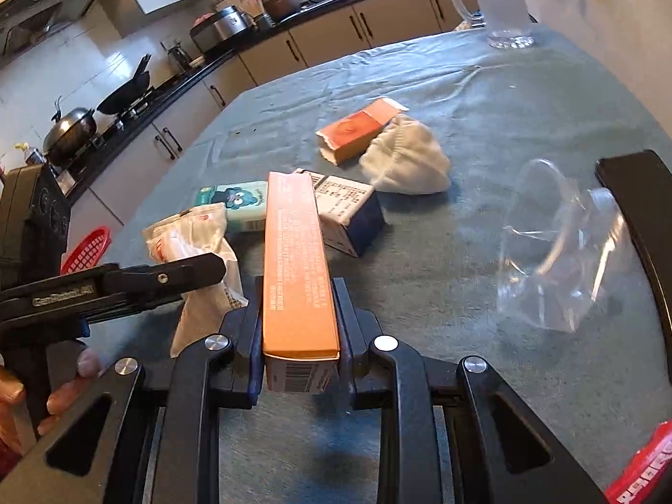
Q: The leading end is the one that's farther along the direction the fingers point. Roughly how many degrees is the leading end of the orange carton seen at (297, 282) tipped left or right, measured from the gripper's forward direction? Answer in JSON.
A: {"direction": "left", "degrees": 3}
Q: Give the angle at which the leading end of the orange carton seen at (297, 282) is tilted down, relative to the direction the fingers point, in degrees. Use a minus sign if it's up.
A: -22
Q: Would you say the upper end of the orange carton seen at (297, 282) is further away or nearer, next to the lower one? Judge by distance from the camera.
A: Further away.
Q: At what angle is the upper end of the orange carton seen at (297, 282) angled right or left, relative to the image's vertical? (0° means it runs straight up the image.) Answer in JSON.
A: {"direction": "left", "degrees": 4}
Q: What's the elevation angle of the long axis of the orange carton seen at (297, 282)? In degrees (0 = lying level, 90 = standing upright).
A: 2°.
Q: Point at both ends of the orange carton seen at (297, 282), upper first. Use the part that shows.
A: (290, 171) and (304, 393)
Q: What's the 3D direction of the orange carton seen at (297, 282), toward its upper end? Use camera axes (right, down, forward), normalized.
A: [-0.14, -0.71, 0.69]
